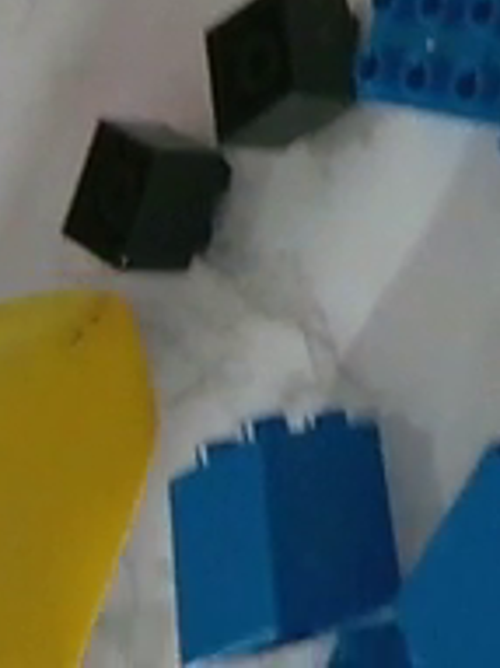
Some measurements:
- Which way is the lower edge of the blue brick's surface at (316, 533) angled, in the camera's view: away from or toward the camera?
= Toward the camera.
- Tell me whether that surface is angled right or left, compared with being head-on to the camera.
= Right.
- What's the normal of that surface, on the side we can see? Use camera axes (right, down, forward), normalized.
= x=0.52, y=-0.31, z=-0.80
